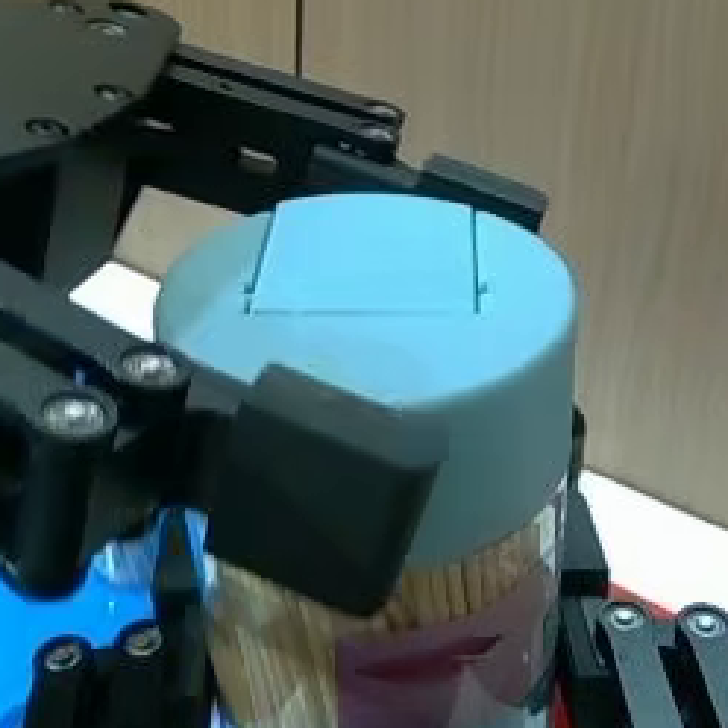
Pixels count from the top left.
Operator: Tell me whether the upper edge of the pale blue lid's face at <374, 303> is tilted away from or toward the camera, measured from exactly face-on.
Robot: Away.
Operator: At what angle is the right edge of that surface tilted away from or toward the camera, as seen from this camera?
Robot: 1 deg away.
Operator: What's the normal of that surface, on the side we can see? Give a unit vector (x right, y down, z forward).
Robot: x=0.01, y=-0.81, z=-0.59
